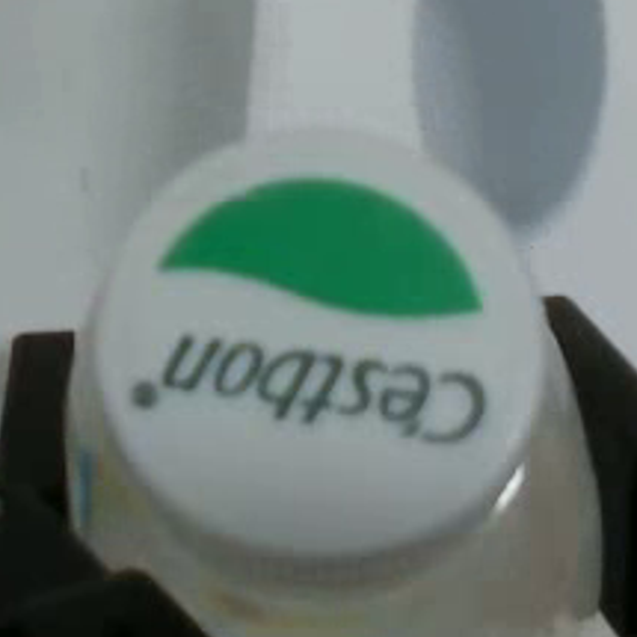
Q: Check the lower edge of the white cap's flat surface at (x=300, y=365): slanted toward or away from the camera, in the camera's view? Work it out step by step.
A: Normal (right, down, forward): x=-0.03, y=-0.46, z=-0.89
Result: Toward
